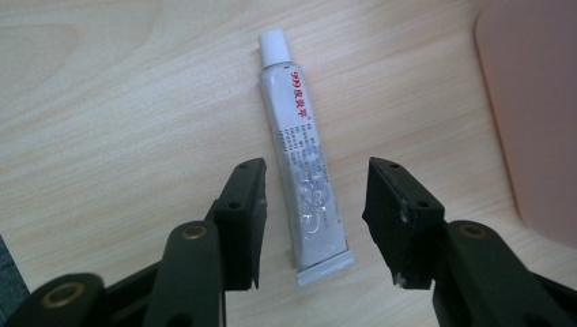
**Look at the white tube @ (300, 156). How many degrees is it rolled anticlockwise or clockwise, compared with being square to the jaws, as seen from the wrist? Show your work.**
Ends: upper (271, 29); lower (328, 280)
Axis, lower to upper (right, down, forward): x=-0.22, y=-0.96, z=-0.19
Fingers: x=0.00, y=-0.30, z=0.95
Result: anticlockwise by 13°

